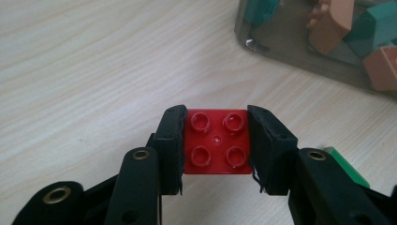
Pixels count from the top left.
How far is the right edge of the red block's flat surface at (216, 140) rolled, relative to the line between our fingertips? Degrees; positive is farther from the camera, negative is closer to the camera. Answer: 1
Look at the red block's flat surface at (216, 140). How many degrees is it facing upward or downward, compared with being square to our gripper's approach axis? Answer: Up by 33°
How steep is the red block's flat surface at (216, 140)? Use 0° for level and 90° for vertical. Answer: 8°
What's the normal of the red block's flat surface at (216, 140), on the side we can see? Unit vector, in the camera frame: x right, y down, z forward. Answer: (0.02, -0.26, -0.97)
